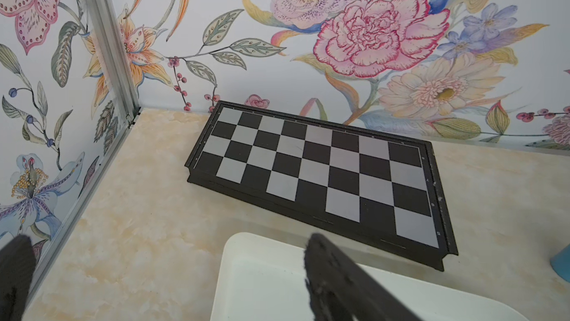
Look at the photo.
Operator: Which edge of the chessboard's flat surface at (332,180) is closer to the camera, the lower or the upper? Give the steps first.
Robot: Normal (right, down, forward): [0.11, -0.65, -0.75]
Result: Lower
